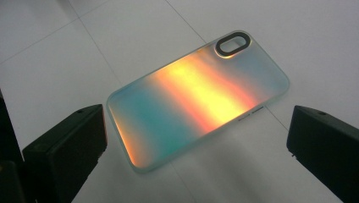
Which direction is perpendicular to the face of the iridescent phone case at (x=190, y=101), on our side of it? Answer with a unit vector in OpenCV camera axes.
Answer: [-0.07, -0.30, -0.95]
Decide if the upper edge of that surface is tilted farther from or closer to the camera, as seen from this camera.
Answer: farther from the camera
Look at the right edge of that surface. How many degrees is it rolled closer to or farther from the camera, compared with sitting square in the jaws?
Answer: closer to the camera by 5°
